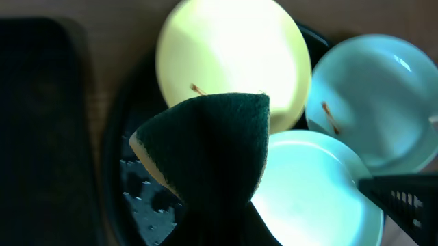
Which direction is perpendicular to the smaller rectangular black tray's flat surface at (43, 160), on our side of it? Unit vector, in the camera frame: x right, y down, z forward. x=0.24, y=-0.14, z=-0.96
